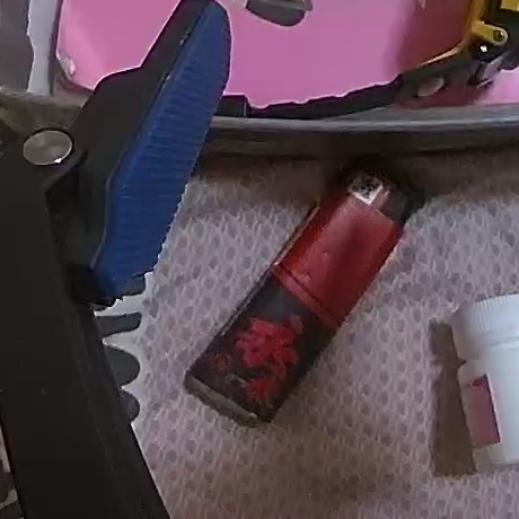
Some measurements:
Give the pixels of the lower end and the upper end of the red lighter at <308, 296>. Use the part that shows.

<220, 413> and <392, 173>

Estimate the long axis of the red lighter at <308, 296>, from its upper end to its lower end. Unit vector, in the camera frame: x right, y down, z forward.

x=-0.58, y=0.81, z=-0.12

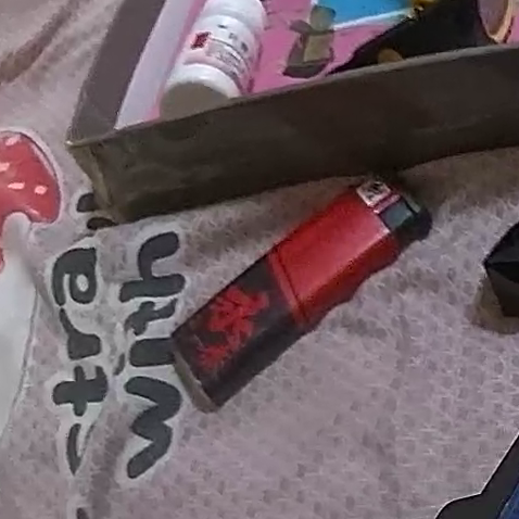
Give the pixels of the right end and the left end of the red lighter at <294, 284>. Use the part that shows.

<411, 187> and <185, 388>

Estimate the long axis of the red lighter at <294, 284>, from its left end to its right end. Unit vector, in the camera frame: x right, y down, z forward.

x=0.79, y=-0.61, z=0.06

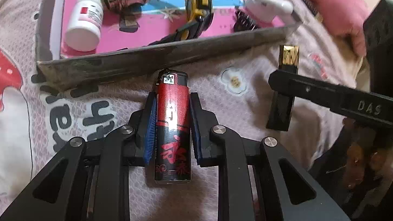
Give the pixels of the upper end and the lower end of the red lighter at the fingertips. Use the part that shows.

<174, 69> and <170, 183>

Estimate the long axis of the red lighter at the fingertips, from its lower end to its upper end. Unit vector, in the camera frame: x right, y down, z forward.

x=-0.03, y=-0.96, z=0.27

